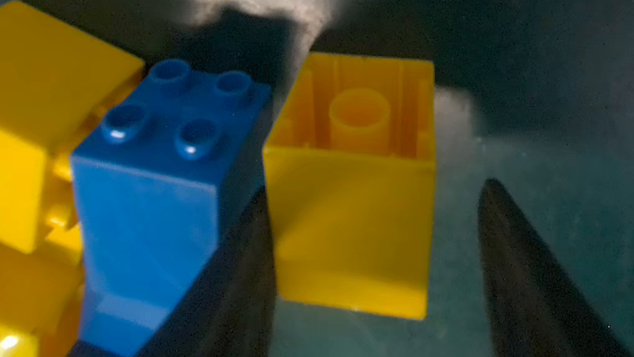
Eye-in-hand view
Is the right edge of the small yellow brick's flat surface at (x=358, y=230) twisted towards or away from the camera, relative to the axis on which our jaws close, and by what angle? towards by 4 deg
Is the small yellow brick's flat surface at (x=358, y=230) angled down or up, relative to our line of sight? down
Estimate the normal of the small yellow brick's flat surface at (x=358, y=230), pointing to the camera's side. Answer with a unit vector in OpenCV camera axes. x=-0.17, y=0.62, z=-0.76
